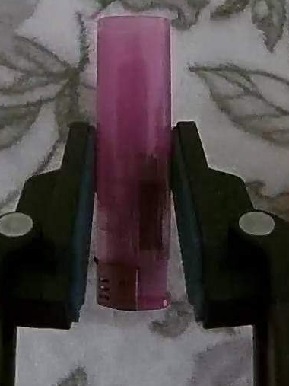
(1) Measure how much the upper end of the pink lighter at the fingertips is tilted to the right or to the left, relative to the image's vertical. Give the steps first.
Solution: Ends: upper (132, 14); lower (132, 311)
Result: 0 degrees.
